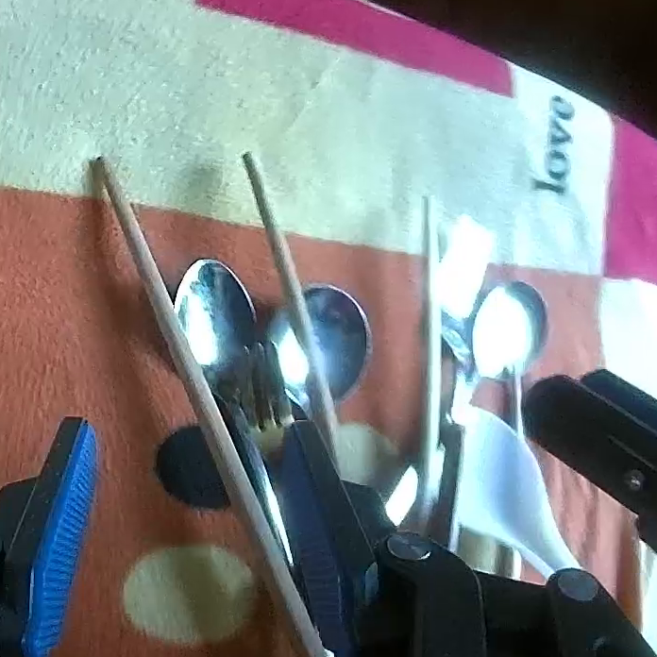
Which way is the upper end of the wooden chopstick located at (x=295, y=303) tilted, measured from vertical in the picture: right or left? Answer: Left
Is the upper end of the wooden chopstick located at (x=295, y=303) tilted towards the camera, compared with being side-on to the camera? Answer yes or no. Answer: No
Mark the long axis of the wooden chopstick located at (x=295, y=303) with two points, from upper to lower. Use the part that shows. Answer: (x=248, y=152) and (x=337, y=455)
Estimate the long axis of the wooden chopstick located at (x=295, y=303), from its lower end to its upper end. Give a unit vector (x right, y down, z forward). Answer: [-0.28, -0.93, 0.25]
